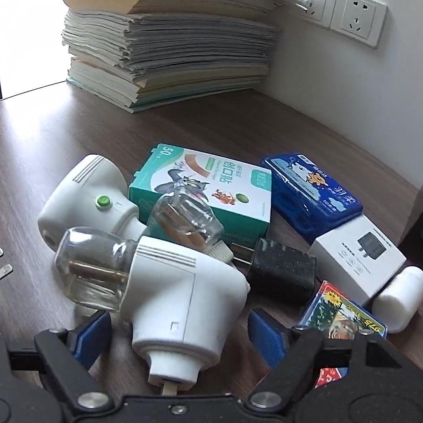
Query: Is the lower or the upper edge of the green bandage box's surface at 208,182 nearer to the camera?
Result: The lower edge
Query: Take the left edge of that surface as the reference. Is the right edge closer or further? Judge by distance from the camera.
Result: Further
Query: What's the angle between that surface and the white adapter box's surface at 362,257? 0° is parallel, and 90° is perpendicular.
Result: 0°
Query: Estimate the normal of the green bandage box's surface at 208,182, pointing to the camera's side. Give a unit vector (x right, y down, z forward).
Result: (0.18, -0.74, -0.65)
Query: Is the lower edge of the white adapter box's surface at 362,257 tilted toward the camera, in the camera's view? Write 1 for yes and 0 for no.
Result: 1
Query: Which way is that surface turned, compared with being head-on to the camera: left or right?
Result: Right
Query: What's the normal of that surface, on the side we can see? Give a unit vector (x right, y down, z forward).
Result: (0.17, -0.74, -0.65)
